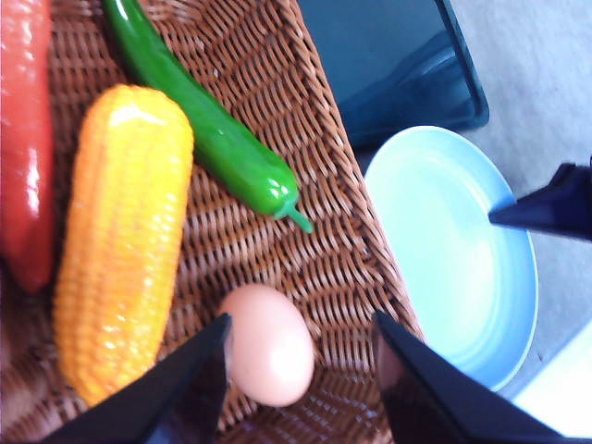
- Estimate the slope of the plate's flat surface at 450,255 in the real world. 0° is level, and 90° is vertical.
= 2°
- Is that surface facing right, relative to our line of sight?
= yes
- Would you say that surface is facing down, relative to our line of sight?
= no
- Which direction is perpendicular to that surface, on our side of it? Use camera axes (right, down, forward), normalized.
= [0.50, -0.23, -0.84]
